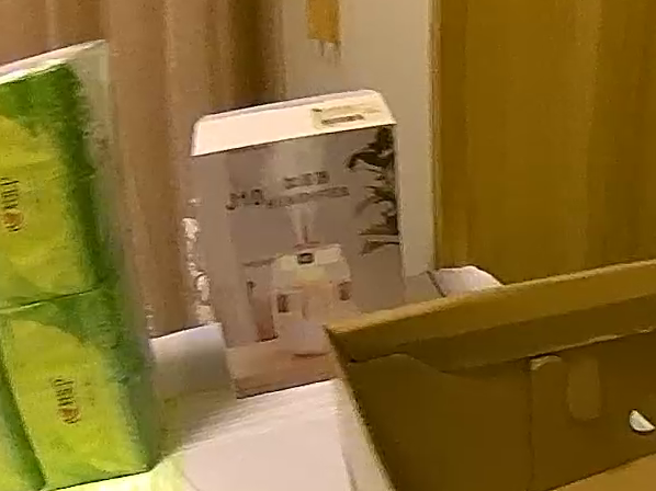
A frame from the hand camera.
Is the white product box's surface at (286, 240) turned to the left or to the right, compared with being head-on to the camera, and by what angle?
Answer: right by 3 degrees
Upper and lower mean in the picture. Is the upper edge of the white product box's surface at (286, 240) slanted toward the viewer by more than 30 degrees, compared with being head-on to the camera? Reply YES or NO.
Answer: NO
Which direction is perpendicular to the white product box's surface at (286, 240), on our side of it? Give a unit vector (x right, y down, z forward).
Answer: x=0.09, y=0.32, z=-0.94
